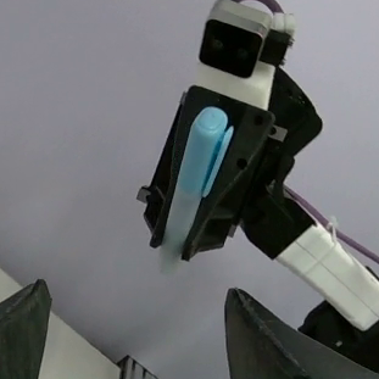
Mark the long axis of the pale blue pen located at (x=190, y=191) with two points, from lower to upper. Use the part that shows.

(x=161, y=270) and (x=220, y=109)

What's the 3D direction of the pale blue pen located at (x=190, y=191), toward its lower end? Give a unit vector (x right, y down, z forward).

x=-0.26, y=0.73, z=0.64

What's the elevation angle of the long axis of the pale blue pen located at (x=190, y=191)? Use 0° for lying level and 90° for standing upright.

51°.

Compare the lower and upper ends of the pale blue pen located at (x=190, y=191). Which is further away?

Lower.

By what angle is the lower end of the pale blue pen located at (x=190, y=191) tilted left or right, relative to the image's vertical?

20° left.

